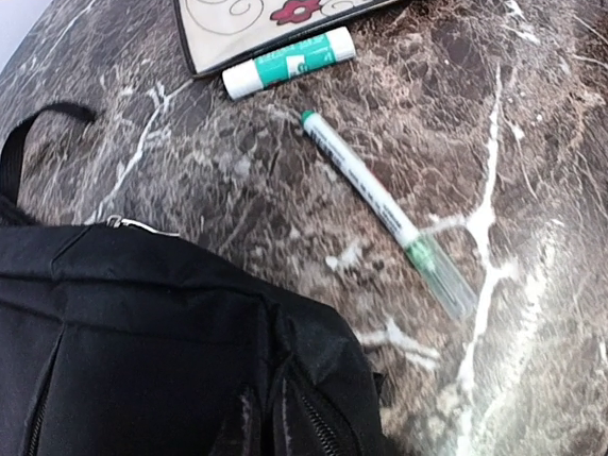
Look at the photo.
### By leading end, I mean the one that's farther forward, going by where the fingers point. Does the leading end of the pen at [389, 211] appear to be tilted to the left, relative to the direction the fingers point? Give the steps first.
Ends: upper [303, 113]; lower [468, 315]
Axis, lower to upper (right, down, forward): [-0.56, -0.77, 0.30]
Fingers: [-0.11, -0.47, 0.88]
Result: Yes.

